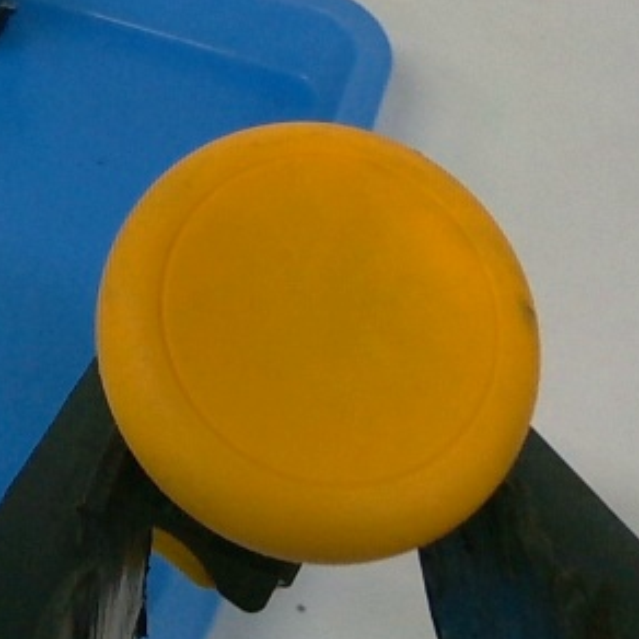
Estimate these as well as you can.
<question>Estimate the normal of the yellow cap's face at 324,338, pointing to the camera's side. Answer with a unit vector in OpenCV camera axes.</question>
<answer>(0.19, -0.32, -0.93)</answer>
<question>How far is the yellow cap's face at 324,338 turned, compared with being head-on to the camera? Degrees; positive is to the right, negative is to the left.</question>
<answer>12</answer>
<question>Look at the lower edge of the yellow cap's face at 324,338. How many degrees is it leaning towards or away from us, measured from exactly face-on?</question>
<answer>18° towards.</answer>
